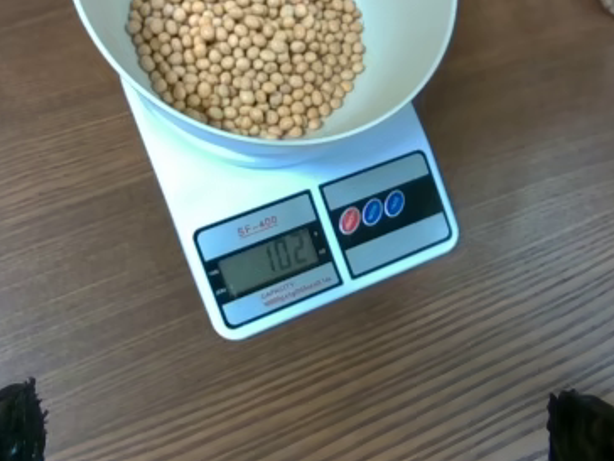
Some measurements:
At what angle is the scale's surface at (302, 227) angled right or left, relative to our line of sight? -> 14° right.
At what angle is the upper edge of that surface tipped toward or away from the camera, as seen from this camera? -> 2° away.
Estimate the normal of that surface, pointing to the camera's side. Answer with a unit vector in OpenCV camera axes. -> (0.24, -0.03, -0.97)
